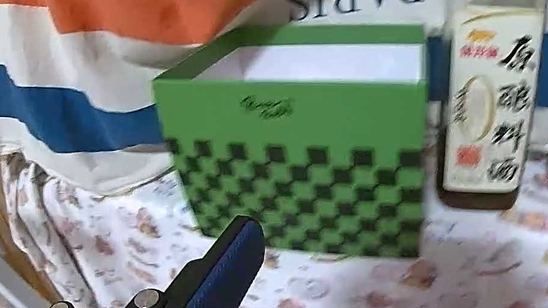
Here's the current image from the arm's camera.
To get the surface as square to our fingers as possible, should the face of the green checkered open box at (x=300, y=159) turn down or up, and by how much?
turn it 11° up
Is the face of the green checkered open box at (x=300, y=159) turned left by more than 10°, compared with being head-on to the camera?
yes
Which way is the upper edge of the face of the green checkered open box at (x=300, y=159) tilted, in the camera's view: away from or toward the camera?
toward the camera
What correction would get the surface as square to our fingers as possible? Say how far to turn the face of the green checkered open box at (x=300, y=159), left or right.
turn it 1° right
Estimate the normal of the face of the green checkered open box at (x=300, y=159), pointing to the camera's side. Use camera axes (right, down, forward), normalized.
x=-0.34, y=0.54, z=-0.77
